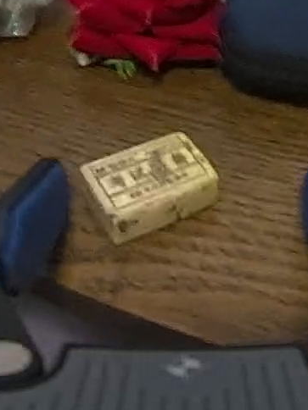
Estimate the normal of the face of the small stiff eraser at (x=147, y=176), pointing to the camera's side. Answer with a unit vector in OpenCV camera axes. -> (-0.04, -0.63, -0.77)
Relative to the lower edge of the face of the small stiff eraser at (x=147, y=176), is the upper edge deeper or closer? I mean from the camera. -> Deeper
